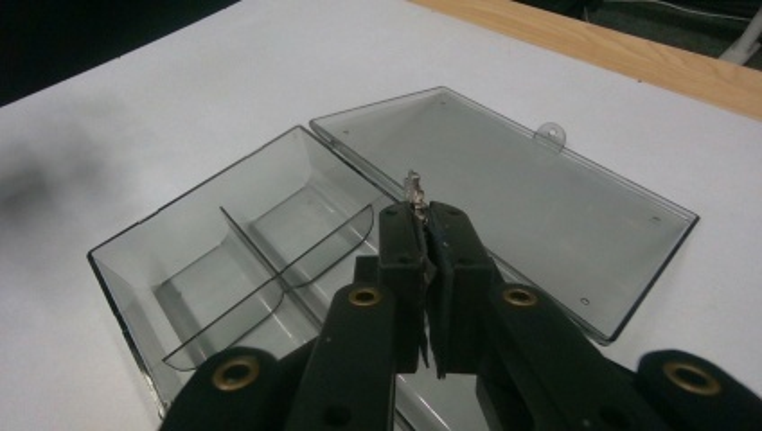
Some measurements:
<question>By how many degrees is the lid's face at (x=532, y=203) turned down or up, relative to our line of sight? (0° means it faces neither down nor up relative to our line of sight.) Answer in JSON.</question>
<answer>{"direction": "up", "degrees": 40}</answer>
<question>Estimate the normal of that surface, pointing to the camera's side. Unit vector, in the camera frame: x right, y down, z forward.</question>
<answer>x=-0.10, y=-0.61, z=-0.79</answer>
